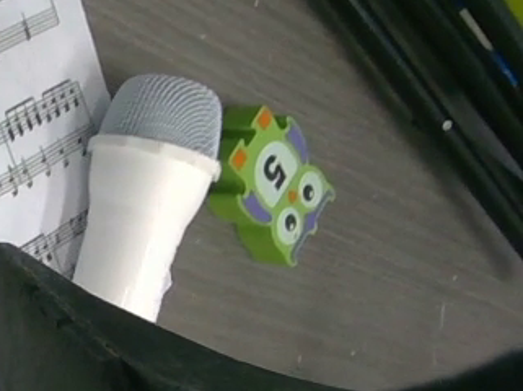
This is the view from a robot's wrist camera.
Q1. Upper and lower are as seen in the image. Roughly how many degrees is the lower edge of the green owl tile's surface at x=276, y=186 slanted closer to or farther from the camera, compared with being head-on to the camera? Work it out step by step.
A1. Normal (right, down, forward): x=0.81, y=0.04, z=-0.58
Result: 4 degrees farther from the camera

